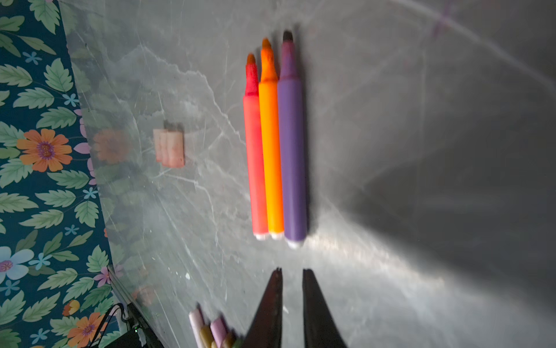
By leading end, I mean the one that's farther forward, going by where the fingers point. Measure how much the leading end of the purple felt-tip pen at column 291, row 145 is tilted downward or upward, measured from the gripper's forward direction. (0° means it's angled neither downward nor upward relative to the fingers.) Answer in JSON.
{"direction": "up", "degrees": 72}
